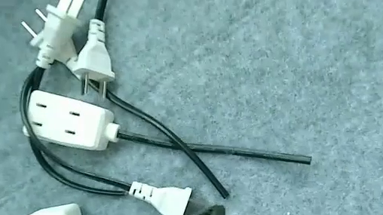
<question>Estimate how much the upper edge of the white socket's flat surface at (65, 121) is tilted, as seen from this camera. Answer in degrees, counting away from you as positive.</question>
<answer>9</answer>
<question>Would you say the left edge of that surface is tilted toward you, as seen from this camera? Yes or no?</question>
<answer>no</answer>
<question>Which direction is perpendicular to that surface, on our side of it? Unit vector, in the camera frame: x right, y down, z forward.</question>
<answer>(-0.14, -0.18, -0.97)</answer>
